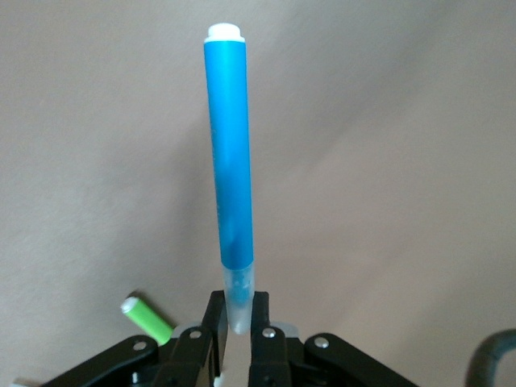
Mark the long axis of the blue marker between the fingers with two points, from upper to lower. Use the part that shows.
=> (221, 23) and (244, 333)
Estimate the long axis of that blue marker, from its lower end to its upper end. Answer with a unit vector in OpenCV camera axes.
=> (-0.04, -0.92, -0.38)
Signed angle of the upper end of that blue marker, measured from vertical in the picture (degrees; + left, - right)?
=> 4
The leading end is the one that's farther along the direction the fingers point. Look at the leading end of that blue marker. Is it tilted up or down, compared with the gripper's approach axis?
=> down
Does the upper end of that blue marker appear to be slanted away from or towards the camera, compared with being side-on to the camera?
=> towards
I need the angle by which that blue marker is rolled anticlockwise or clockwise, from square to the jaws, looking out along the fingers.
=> anticlockwise by 2 degrees
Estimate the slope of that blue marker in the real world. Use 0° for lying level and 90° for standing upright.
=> 4 degrees
